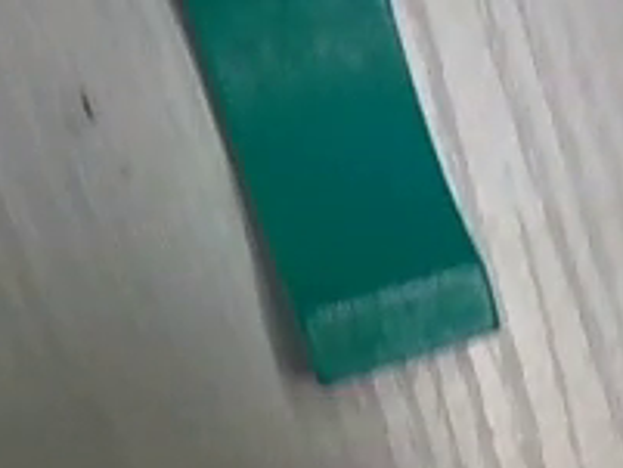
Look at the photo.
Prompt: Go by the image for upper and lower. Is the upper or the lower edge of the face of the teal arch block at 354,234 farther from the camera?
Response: Upper

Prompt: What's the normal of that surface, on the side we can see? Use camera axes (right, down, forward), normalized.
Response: (-0.15, -0.49, -0.86)

